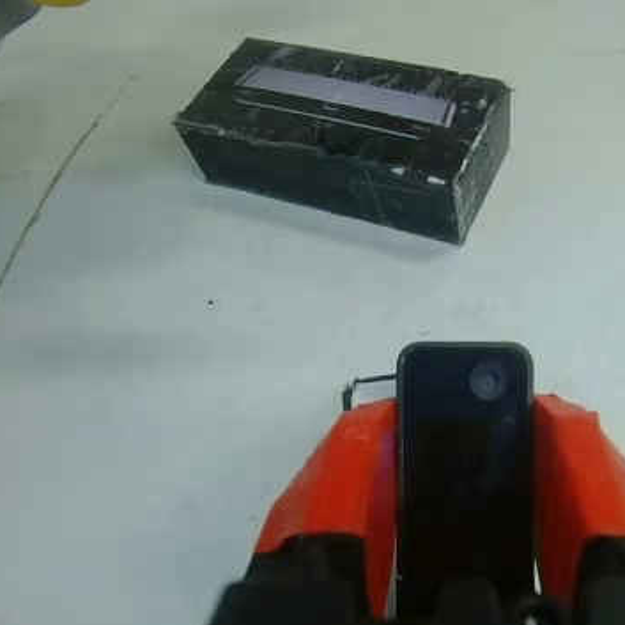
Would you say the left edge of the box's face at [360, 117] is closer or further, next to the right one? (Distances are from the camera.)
Further.
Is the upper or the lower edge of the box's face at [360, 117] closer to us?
Lower.
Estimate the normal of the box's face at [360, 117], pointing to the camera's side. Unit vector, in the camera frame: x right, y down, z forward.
(-0.30, -0.59, -0.75)
